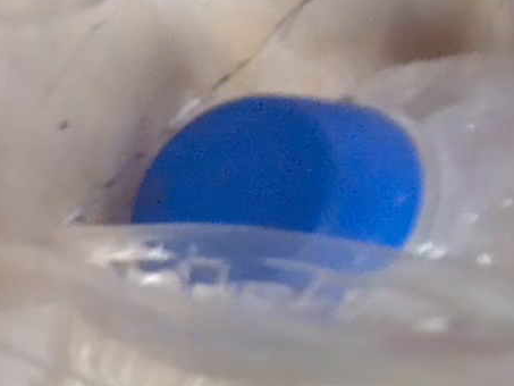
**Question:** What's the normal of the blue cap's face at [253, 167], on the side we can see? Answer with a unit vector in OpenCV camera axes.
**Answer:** x=-0.22, y=-0.26, z=-0.94

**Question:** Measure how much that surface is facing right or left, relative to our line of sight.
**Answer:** 13° left.

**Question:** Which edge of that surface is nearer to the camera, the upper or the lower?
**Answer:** Lower.

